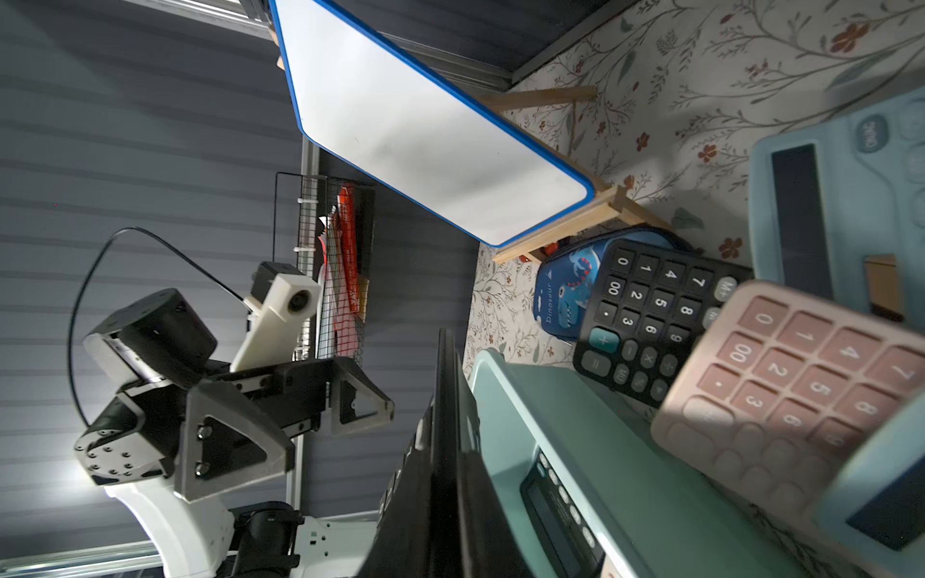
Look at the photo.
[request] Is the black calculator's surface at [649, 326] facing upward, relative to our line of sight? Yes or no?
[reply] no
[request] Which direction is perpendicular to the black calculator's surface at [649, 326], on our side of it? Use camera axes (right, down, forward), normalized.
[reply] [-0.52, 0.17, -0.84]
